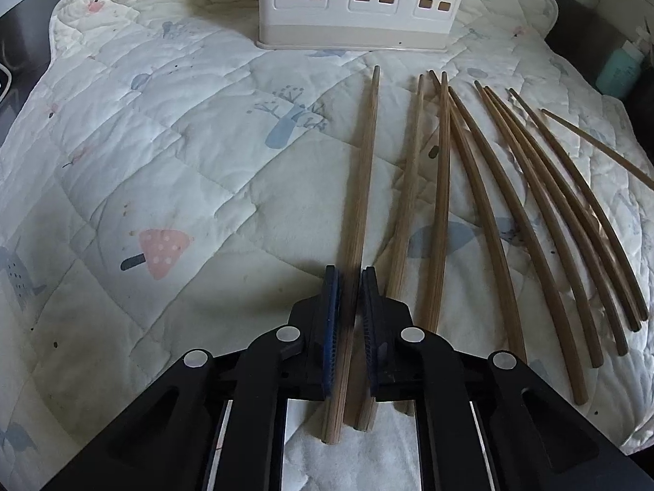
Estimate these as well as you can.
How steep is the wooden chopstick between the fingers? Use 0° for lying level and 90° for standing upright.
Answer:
0°
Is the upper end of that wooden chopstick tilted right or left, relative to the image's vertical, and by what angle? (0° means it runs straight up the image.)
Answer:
right by 7°
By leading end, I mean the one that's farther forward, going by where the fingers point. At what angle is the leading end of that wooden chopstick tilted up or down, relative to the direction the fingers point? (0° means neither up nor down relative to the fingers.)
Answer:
up by 39°
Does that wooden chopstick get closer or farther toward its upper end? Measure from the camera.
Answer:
farther
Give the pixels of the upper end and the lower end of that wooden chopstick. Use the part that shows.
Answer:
(376,65) and (331,444)
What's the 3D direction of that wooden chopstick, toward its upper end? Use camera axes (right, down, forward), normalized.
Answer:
x=0.15, y=-0.88, z=0.44
